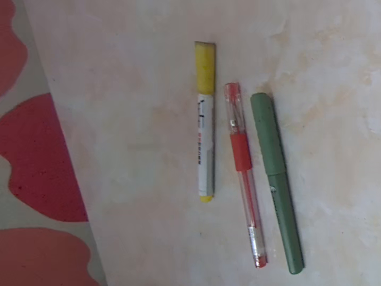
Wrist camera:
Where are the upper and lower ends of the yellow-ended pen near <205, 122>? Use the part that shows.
<205, 42> and <206, 201>

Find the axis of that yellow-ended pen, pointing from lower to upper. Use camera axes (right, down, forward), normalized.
[-0.01, -0.89, -0.45]

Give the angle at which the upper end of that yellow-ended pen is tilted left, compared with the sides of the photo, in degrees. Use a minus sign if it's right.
0

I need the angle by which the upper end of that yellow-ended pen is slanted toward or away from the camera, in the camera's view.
25° toward

